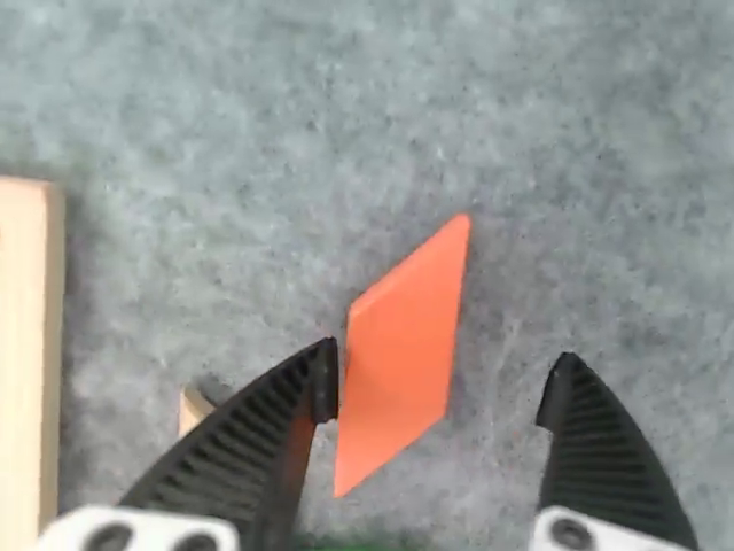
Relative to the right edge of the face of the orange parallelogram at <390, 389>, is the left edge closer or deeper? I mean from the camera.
closer
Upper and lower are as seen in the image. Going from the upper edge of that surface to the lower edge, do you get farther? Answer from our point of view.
yes
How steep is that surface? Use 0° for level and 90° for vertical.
4°
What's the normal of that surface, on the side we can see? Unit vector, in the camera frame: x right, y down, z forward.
x=0.10, y=0.27, z=-0.96
